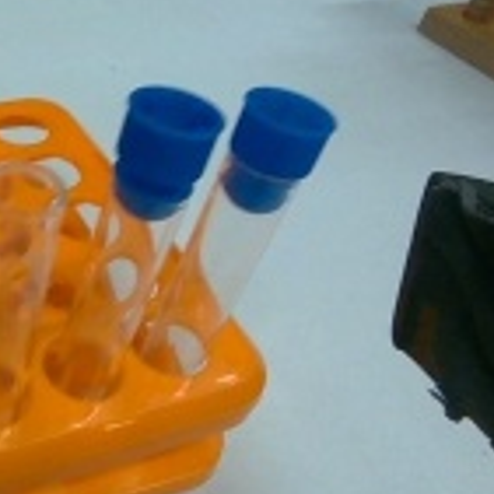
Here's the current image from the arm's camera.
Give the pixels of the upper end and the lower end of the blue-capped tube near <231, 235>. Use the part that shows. <304, 96> and <159, 370>
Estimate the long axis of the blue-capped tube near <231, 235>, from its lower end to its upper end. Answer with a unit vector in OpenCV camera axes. (0.37, -0.70, -0.61)
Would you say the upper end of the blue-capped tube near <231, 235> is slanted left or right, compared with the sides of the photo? right
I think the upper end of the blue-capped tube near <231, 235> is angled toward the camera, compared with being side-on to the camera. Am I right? yes
